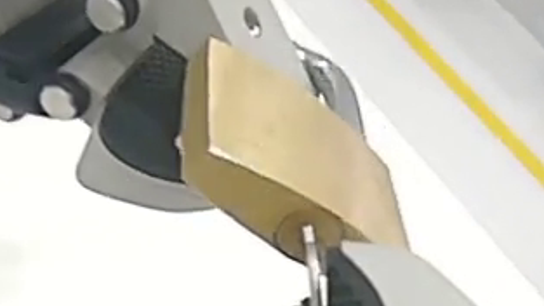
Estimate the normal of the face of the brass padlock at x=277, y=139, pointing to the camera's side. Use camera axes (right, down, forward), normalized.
[0.54, -0.56, -0.63]
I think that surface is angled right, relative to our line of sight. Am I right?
Yep
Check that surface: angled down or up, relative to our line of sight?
Up
